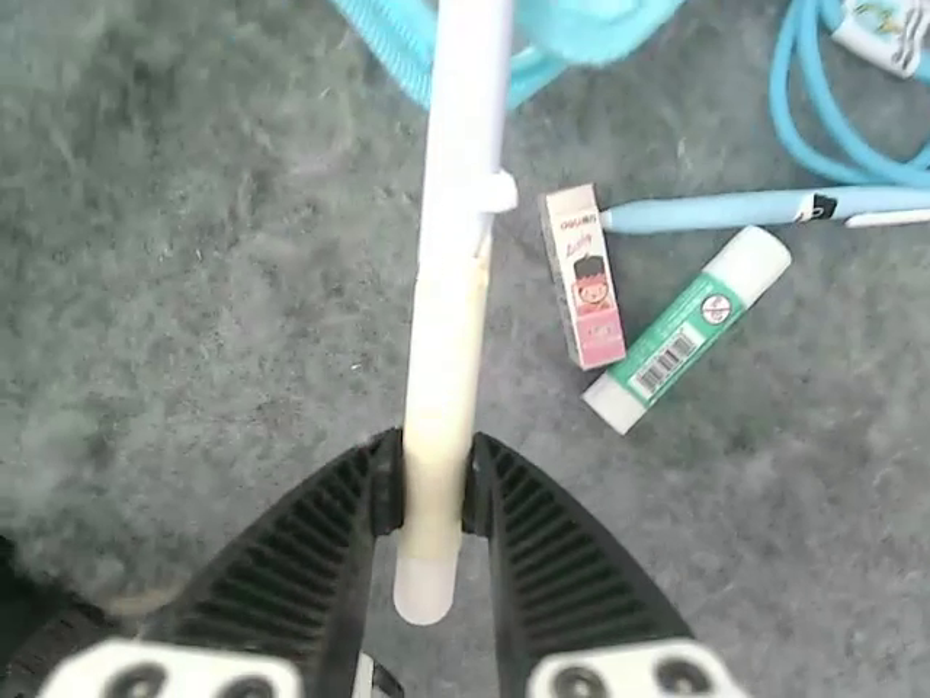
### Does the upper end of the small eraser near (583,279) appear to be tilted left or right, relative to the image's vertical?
left

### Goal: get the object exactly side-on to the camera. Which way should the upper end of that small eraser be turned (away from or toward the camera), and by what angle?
turn it away from the camera by 7°

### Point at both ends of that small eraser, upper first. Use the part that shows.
(566,189) and (600,367)

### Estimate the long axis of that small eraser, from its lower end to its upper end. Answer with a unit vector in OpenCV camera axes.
[-0.22, -0.96, -0.18]

